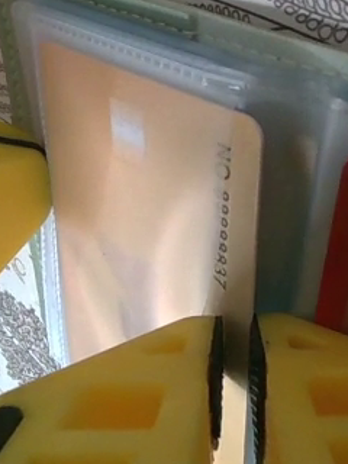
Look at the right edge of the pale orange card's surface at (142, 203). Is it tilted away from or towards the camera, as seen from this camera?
Towards
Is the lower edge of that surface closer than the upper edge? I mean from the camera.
No
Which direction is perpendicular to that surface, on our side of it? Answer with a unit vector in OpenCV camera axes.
(-0.73, 0.41, -0.55)
